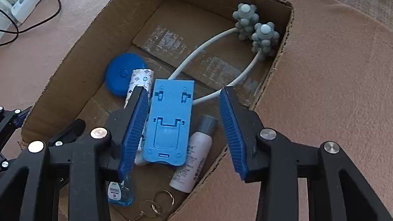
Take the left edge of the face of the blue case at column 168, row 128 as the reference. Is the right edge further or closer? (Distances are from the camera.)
closer
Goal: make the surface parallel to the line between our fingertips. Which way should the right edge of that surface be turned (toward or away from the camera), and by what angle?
turn it 10 degrees away from the camera
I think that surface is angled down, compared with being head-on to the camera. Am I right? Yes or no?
no
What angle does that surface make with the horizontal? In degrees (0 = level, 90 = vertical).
6 degrees
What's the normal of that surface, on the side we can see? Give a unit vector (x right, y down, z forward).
[-0.12, -0.25, -0.96]
